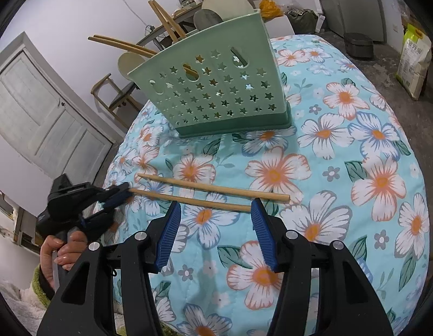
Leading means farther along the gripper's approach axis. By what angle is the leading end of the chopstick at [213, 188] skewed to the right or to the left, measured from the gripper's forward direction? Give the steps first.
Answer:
Ends: left [137, 174]; right [290, 198]
Axis, right to left (right, down, forward): [-0.85, -0.07, 0.52]
Fingers: [-0.01, -0.28, 0.96]
Result: To the left by 58 deg
